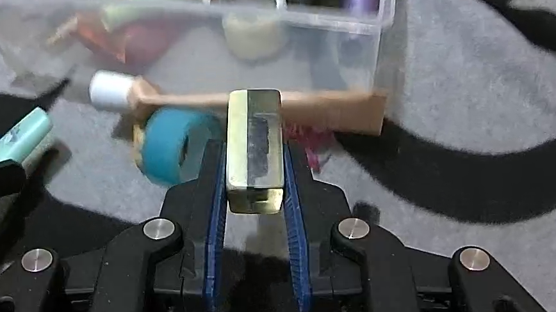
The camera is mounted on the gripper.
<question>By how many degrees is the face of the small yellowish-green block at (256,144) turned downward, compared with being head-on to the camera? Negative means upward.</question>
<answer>-29</answer>
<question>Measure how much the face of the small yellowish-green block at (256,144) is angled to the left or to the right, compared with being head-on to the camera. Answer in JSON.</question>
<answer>{"direction": "right", "degrees": 1}</answer>
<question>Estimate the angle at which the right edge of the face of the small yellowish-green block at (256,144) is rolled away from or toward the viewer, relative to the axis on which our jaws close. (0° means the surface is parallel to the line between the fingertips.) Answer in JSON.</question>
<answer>{"direction": "toward", "degrees": 1}</answer>
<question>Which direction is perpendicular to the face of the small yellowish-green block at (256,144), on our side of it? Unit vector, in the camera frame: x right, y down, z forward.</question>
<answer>x=0.05, y=-0.46, z=-0.89</answer>
